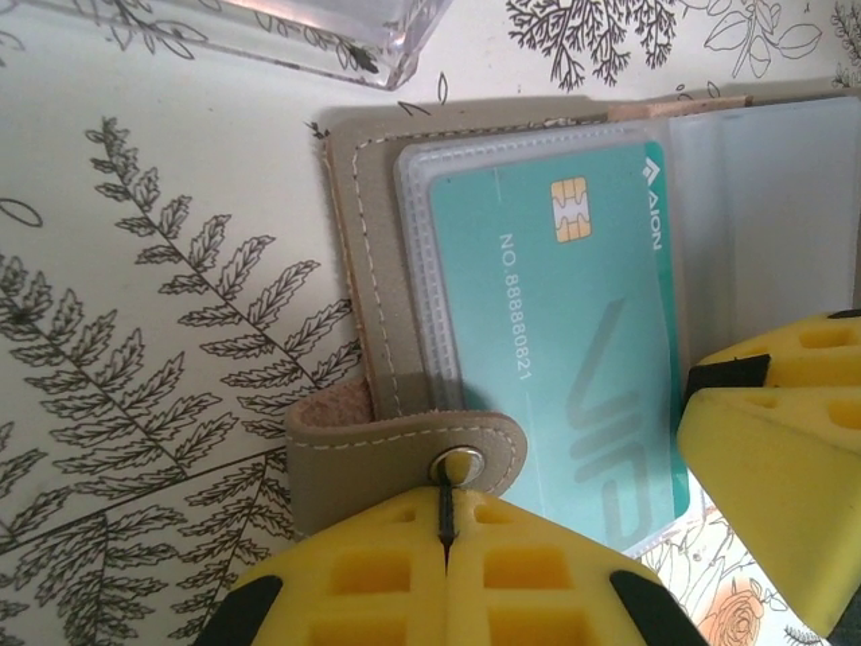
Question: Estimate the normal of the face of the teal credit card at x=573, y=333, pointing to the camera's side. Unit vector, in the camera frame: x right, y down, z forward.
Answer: (0.45, 0.11, -0.89)

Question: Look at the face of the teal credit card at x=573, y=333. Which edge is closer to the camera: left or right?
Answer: The left edge

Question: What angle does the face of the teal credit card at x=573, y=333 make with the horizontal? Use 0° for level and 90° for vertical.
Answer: 1°

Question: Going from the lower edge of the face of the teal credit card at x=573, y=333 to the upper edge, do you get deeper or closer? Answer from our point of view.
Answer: Closer

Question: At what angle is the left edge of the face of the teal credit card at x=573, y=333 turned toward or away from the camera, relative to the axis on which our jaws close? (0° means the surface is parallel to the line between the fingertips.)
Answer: Toward the camera by 28°

